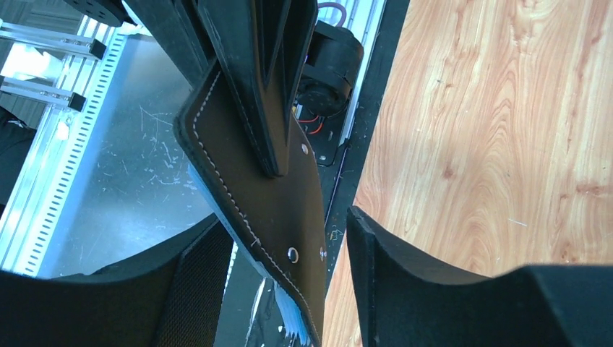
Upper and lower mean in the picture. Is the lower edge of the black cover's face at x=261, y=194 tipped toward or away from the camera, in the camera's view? Toward the camera
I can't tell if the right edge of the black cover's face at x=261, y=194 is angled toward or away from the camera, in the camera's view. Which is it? Away from the camera
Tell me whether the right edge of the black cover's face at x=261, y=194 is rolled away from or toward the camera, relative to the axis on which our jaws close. Away from the camera
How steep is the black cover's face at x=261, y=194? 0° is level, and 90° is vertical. 83°
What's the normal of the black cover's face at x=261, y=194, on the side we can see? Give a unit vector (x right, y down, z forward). x=0.94, y=-0.21, z=-0.28
